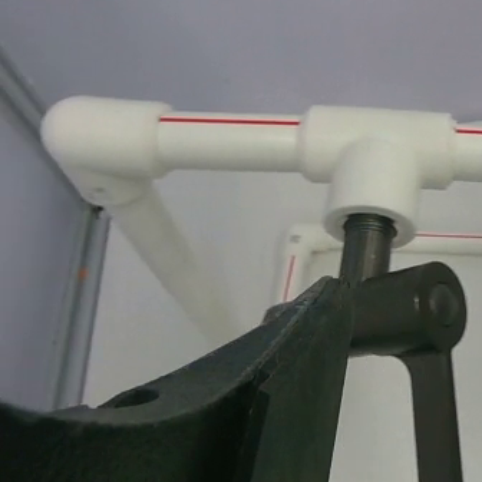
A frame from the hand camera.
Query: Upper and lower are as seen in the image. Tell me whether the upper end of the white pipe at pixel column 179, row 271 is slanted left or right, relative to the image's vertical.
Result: Left
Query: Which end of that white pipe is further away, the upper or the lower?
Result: Lower
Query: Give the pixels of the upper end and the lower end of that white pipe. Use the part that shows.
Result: column 128, row 197 and column 228, row 341
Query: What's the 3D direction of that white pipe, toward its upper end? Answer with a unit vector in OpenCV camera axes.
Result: [-0.23, -0.52, -0.82]
